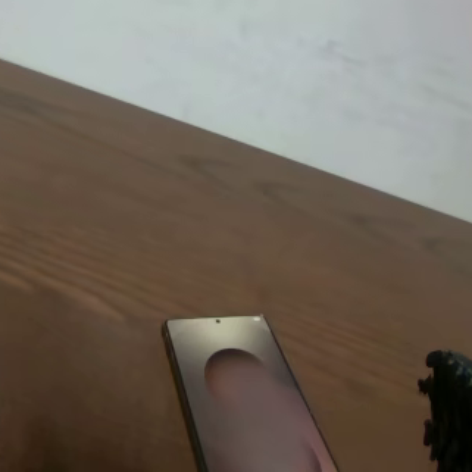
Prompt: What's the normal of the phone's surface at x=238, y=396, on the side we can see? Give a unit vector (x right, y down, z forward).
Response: (0.31, -0.77, -0.56)

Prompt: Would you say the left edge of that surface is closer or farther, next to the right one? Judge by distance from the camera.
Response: Closer

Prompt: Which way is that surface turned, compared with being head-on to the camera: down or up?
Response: Up

